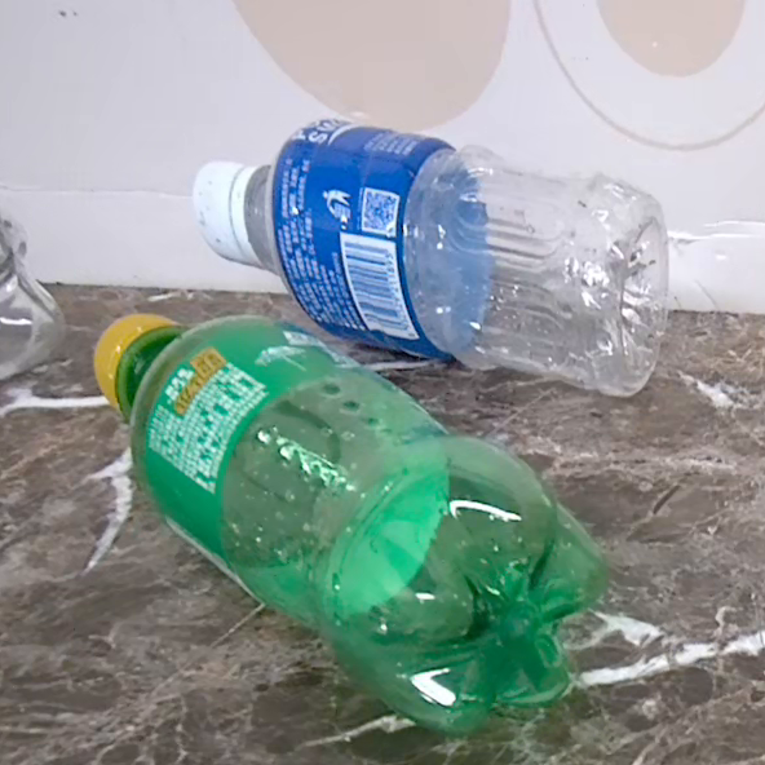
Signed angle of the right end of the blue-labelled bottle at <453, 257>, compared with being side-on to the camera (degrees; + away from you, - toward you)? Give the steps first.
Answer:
Ends: right <667, 306>; left <194, 199>
Axis, left to right (right, down, forward): [0.88, 0.12, -0.46]
Result: -25
